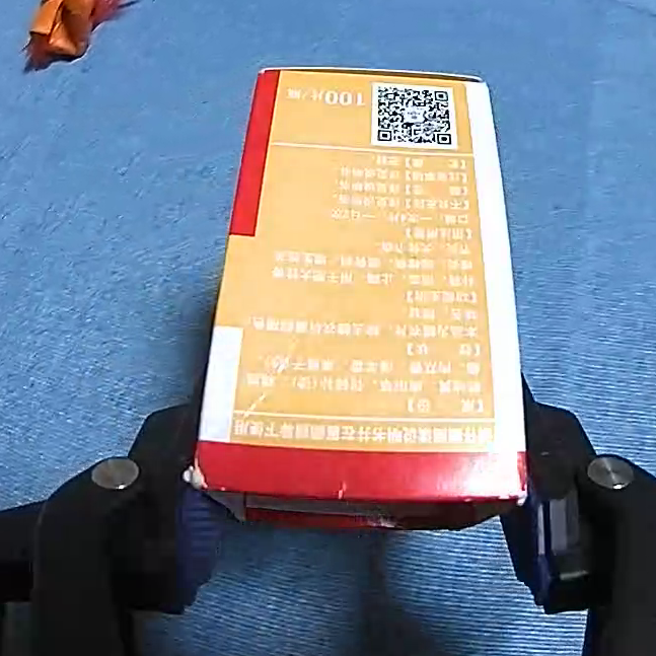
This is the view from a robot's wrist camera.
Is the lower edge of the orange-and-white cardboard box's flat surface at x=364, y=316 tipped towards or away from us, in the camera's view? towards
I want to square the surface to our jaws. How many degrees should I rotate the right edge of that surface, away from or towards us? turn it 1° towards us
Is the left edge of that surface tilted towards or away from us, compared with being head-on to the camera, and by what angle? 3° towards
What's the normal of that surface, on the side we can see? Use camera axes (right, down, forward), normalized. x=0.00, y=-0.41, z=-0.91
